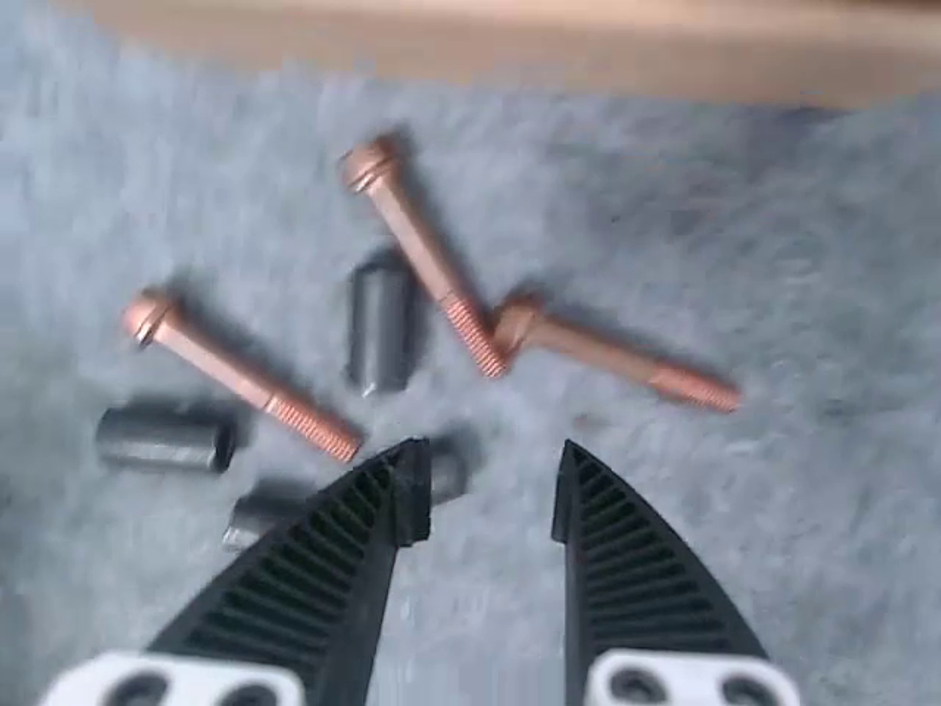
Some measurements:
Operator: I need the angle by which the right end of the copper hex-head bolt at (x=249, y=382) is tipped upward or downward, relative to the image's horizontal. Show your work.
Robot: Ends: right (x=355, y=453); left (x=131, y=303)
Result: Downward by 34 degrees.
